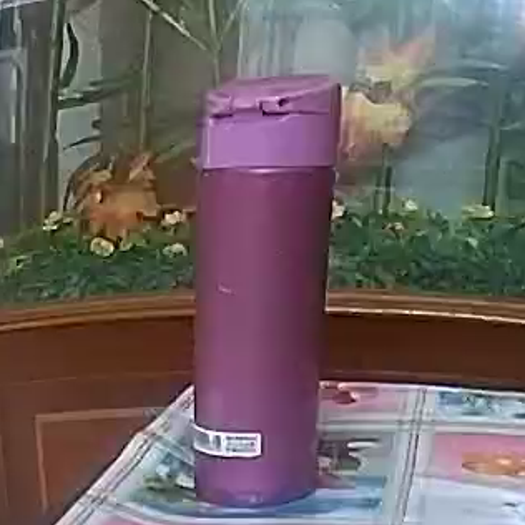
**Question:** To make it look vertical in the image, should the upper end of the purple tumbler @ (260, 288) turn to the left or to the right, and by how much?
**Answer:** turn it to the left by 2 deg

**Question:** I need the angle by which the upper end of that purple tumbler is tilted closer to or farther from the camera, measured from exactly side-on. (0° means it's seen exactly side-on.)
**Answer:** closer to the camera by 7 deg

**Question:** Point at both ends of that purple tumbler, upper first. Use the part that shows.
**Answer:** (272, 75) and (256, 506)

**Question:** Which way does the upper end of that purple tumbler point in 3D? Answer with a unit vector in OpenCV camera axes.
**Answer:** [0.00, -1.00, -0.09]

